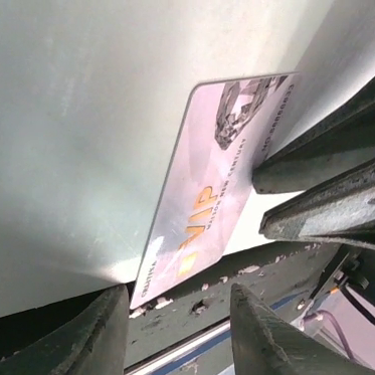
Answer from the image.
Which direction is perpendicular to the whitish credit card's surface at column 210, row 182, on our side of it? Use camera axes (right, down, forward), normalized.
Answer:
x=0.68, y=0.55, z=-0.48
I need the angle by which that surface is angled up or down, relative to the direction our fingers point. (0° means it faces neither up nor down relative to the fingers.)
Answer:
down by 5°
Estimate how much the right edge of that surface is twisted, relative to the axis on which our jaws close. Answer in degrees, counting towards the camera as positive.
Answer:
-42
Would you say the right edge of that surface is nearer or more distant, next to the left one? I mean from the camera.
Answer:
more distant
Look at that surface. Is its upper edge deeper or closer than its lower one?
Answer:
closer
